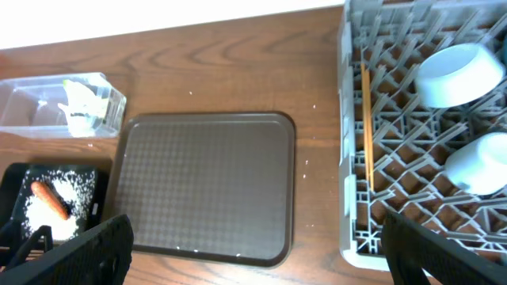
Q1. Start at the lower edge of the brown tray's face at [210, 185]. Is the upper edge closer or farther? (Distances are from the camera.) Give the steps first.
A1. Normal (right, down, forward): x=-0.21, y=-0.29, z=-0.93
Result: farther

